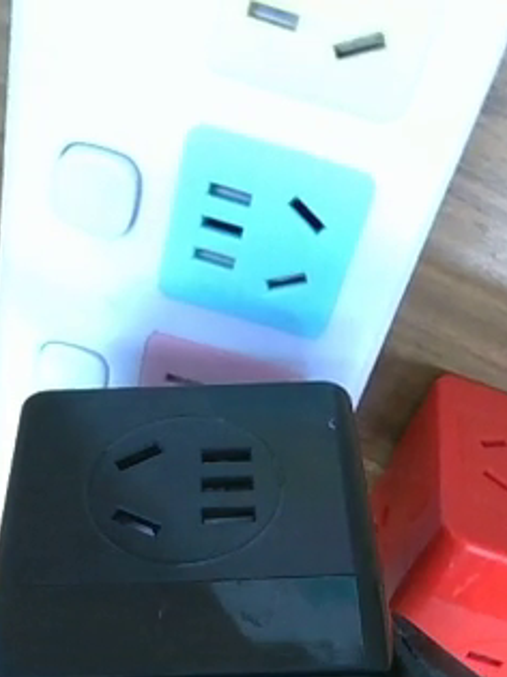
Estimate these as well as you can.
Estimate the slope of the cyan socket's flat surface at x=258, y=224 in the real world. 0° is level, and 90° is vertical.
1 degree
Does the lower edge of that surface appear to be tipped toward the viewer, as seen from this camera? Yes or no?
no
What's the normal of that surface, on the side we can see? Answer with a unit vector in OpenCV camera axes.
[-0.12, 0.50, -0.86]
